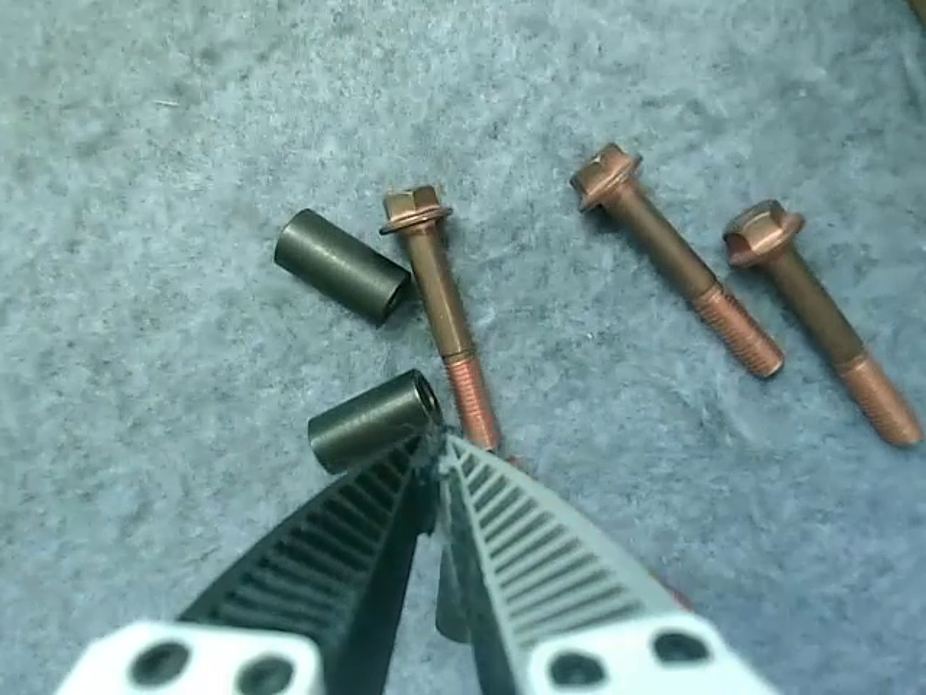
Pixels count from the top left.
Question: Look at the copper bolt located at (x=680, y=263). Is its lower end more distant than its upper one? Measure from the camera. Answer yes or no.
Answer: Yes

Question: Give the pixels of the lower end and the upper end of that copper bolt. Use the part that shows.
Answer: (x=775, y=372) and (x=590, y=159)

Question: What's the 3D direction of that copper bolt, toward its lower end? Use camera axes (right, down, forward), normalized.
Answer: [0.68, 0.72, 0.12]

